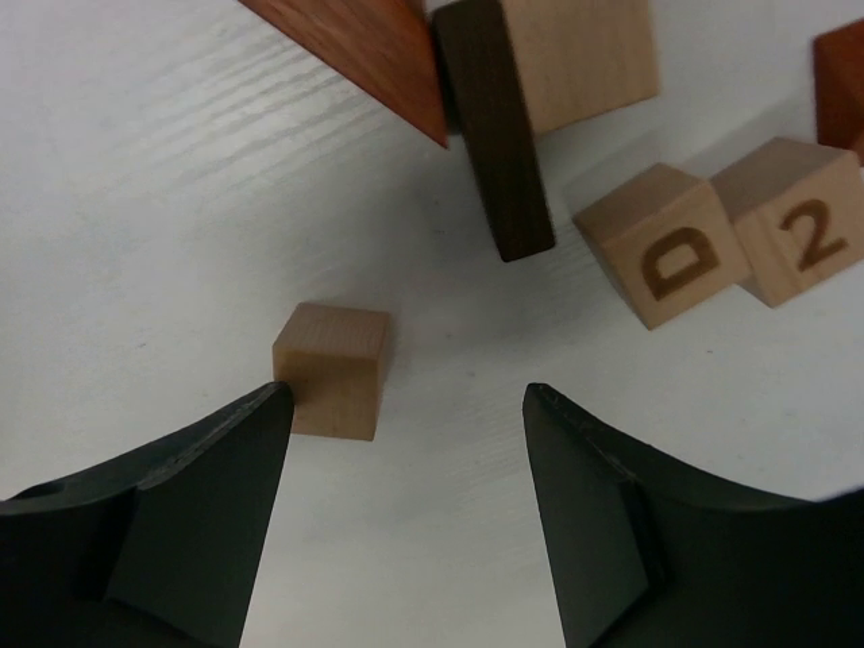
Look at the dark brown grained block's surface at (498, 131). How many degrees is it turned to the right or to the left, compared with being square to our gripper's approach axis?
0 degrees

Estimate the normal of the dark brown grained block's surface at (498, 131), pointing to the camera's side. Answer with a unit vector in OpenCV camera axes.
(0.00, 0.43, -0.91)

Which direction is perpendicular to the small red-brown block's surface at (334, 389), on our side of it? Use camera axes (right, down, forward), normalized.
(0.00, 0.43, -0.90)

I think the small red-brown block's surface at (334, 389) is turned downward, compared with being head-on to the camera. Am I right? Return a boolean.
true

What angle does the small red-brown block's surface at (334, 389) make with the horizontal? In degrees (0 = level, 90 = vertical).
1 degree

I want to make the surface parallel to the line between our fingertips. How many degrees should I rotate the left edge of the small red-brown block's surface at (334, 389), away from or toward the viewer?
0 degrees

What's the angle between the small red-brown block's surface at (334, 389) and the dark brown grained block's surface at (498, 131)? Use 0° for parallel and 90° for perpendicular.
0 degrees

